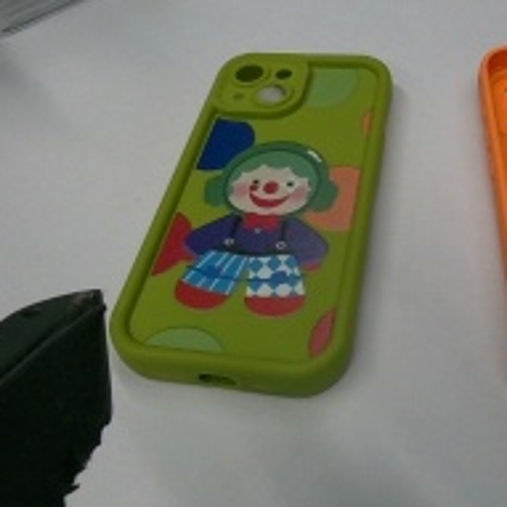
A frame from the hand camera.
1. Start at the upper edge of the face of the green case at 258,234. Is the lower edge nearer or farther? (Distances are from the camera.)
nearer
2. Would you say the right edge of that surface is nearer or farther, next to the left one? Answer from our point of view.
nearer
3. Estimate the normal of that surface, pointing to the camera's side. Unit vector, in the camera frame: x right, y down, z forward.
[-0.20, -0.60, -0.77]
